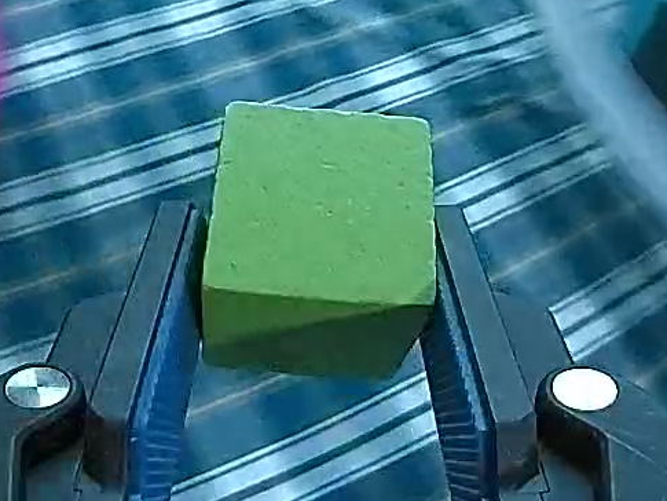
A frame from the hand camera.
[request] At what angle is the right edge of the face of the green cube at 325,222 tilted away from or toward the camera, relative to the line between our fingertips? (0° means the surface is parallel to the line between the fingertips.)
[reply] 3° away.
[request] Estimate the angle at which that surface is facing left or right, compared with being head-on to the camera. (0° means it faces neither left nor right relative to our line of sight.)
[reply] 6° right.
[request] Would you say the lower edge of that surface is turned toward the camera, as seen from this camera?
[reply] Yes.
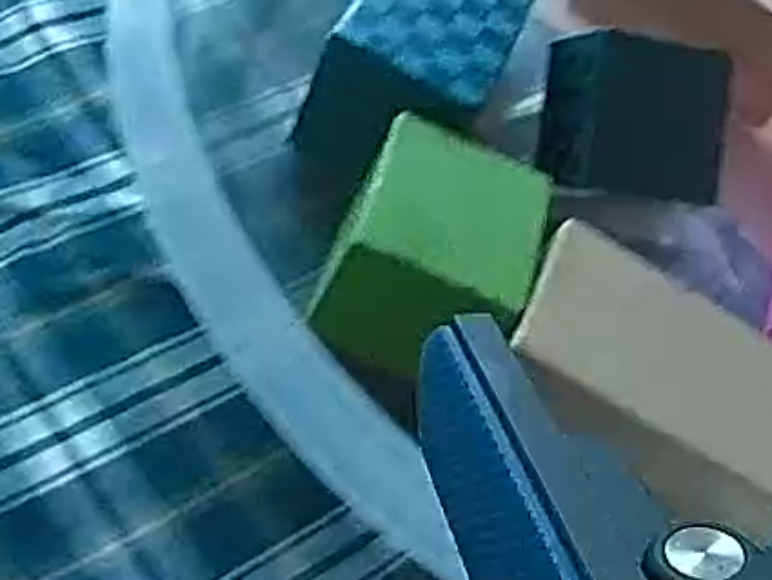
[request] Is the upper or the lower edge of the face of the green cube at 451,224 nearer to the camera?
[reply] Lower.
